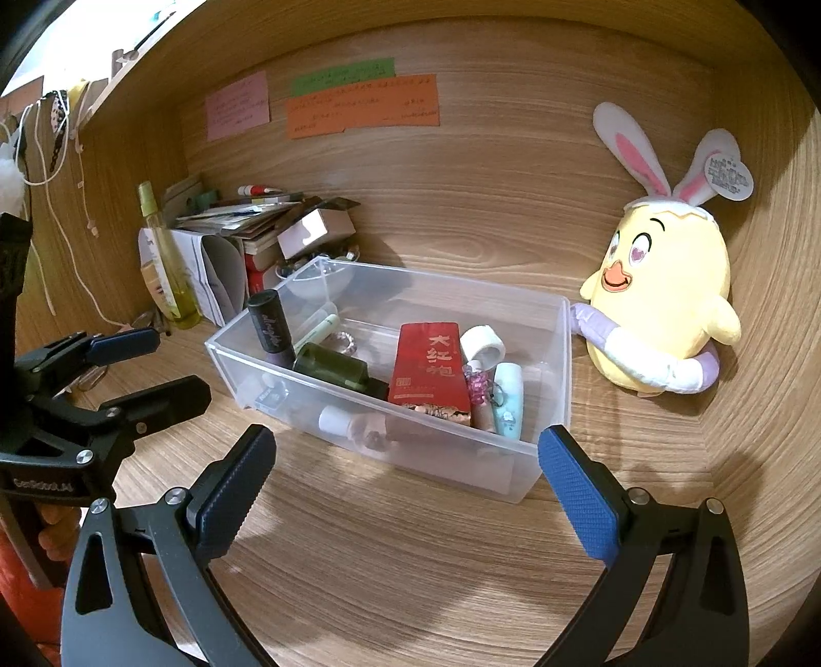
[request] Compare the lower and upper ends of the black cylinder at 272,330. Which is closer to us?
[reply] Upper.
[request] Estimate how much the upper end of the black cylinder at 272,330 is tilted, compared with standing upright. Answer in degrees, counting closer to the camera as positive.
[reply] -3
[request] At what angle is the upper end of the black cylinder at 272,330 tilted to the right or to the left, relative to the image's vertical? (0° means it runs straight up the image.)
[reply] Left by 19°.
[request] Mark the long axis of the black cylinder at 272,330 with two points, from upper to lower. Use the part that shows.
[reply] 259,292 and 286,369
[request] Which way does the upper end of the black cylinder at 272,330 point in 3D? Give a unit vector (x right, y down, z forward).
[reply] x=-0.07, y=-0.82, z=-0.56
